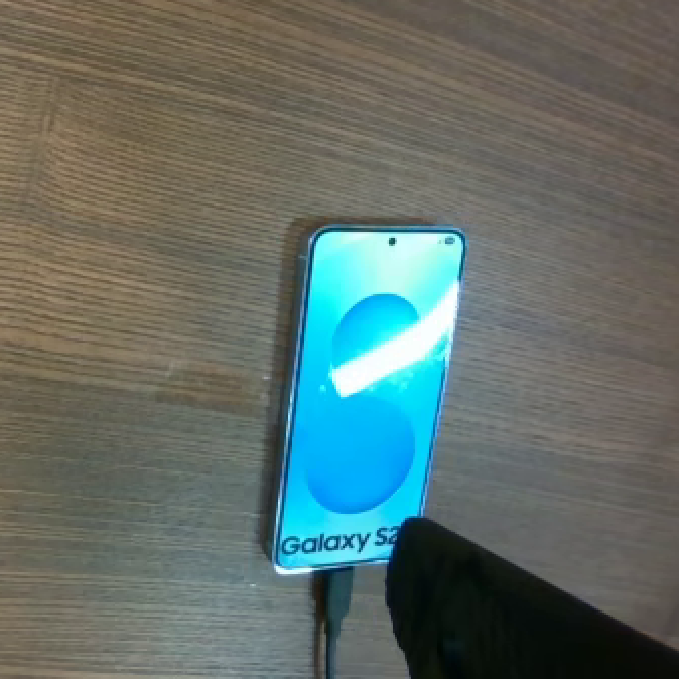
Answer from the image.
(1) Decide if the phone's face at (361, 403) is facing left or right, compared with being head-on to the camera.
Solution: right
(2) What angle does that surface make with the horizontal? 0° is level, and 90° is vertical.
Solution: 2°
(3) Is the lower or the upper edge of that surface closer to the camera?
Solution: upper
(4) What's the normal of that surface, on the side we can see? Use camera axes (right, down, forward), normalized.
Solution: x=0.53, y=0.24, z=-0.81
